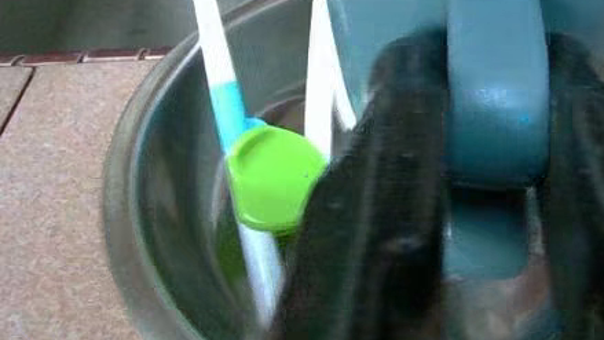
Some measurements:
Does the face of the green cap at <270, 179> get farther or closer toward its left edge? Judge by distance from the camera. Farther.
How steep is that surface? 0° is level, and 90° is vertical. 11 degrees.
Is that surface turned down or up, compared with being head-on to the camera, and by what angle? Up by 28 degrees.
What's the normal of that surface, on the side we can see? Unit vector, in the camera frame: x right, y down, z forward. (-0.16, -0.46, -0.87)
